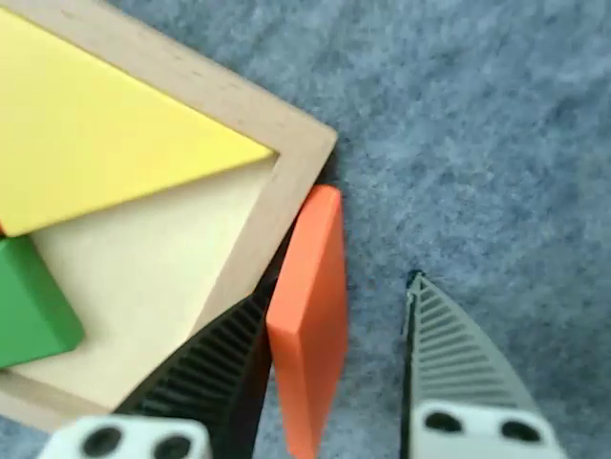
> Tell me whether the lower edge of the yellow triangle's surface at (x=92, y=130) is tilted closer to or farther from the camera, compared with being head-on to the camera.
Farther from the camera.
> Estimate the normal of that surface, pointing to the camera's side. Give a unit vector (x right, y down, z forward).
x=-0.03, y=0.39, z=-0.92
